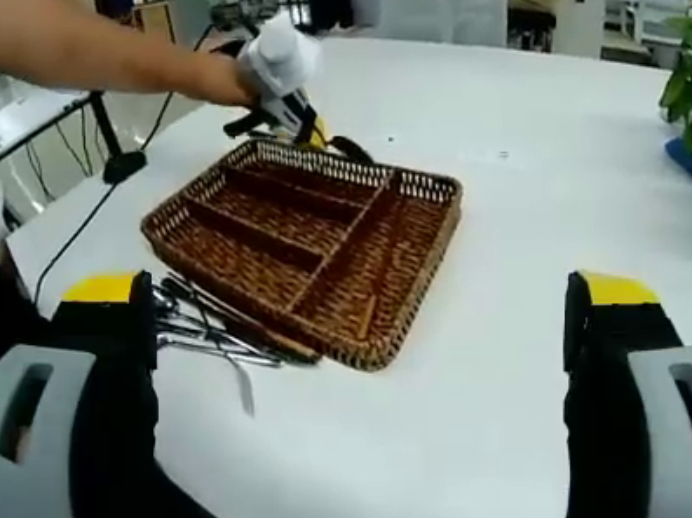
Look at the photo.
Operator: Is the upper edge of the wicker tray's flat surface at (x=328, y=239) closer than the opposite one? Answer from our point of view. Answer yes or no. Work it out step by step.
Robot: Normal (right, down, forward): [-0.11, -0.64, -0.76]
Result: no
